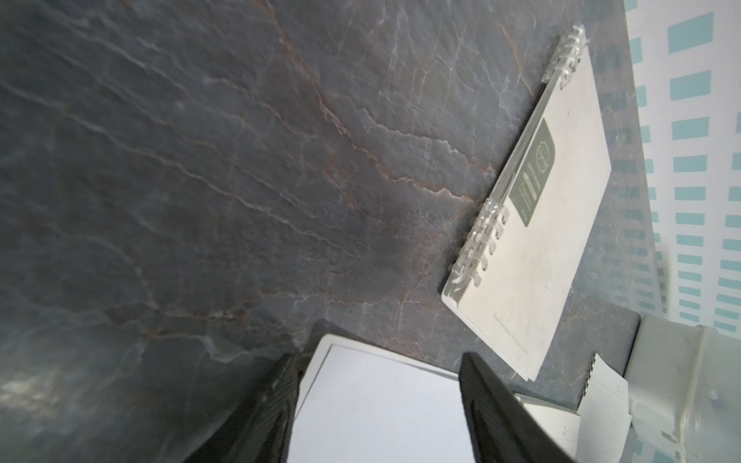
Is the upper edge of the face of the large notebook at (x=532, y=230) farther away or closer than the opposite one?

Closer.

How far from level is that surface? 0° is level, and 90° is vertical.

3 degrees.

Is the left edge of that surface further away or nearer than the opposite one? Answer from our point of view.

Nearer.

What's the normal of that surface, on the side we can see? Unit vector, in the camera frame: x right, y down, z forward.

x=0.60, y=0.14, z=-0.79

